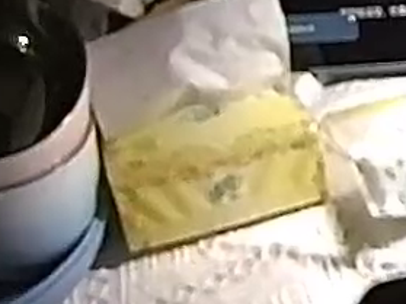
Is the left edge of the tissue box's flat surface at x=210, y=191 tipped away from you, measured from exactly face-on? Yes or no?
no

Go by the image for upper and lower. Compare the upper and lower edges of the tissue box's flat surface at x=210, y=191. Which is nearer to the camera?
the upper edge

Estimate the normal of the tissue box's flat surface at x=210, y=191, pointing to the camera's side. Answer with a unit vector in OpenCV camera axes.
(0.22, 0.43, -0.88)

